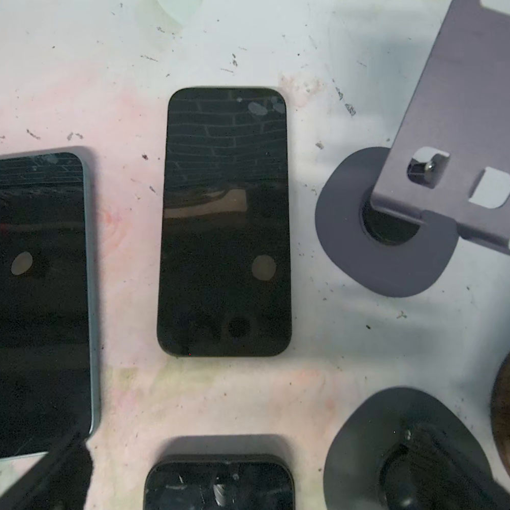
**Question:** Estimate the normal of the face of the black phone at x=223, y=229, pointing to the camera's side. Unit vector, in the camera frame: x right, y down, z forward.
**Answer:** x=0.04, y=-0.19, z=-0.98

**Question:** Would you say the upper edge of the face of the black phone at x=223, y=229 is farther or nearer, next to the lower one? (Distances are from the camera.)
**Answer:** farther

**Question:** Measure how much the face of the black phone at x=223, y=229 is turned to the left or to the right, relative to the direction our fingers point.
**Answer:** 0 degrees

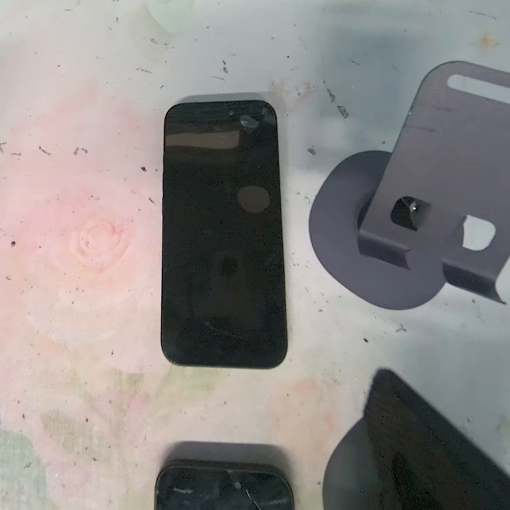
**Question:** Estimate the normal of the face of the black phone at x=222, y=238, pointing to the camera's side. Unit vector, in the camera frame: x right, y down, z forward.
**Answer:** x=0.05, y=-0.03, z=-1.00

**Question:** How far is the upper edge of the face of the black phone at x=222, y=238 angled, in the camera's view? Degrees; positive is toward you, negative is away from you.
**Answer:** -4

